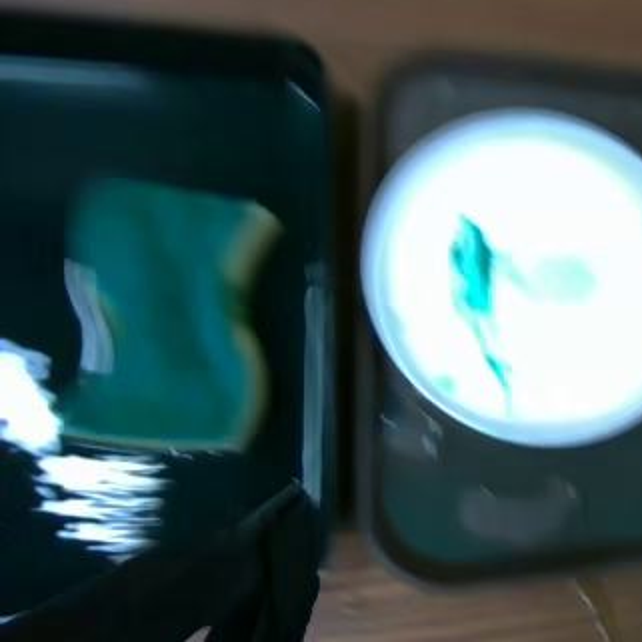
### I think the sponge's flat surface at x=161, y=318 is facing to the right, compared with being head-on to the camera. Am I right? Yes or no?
No

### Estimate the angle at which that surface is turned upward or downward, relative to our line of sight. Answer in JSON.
{"direction": "up", "degrees": 14}

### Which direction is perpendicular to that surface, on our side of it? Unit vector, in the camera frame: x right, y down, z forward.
[-0.09, -0.22, -0.97]

